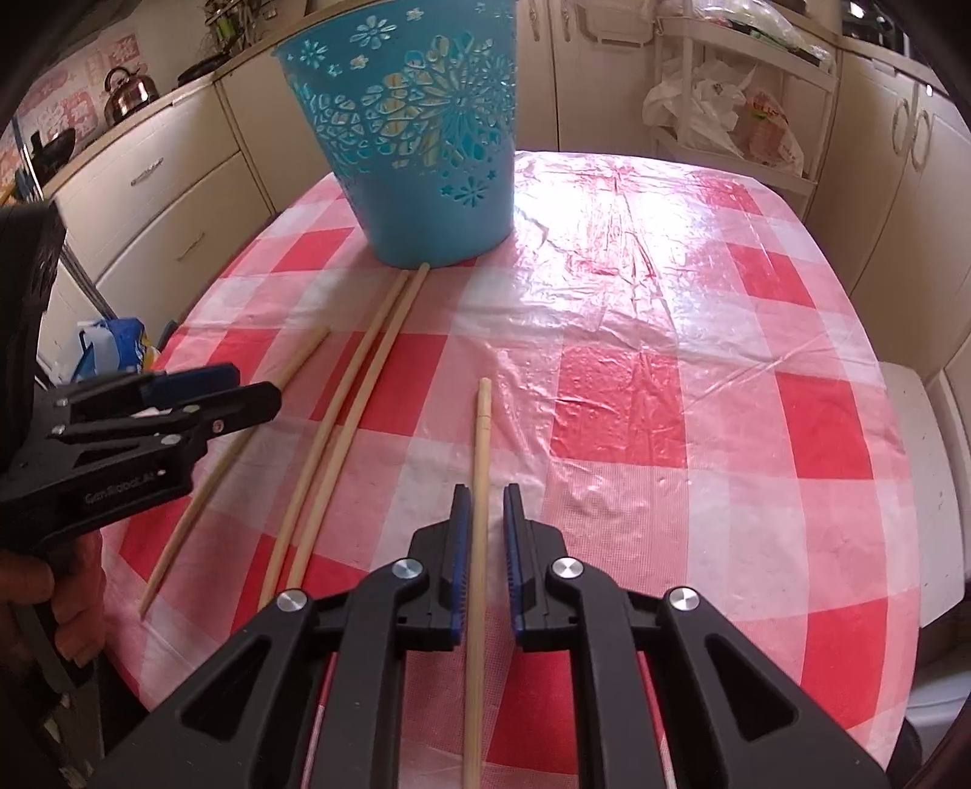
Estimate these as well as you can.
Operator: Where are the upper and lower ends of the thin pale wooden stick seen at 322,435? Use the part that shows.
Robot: 405,270 and 262,608
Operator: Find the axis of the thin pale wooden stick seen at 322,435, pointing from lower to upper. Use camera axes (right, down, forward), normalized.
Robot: (0.22, -0.82, 0.52)
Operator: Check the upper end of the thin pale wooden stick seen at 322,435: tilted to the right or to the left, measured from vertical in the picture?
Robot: Right.
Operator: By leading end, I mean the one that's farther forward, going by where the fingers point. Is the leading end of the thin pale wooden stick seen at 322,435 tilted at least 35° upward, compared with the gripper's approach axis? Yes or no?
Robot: Yes.
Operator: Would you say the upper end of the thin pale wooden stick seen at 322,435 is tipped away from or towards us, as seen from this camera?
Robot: Away.
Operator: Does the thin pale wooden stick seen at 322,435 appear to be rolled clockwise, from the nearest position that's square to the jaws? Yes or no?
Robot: Yes.
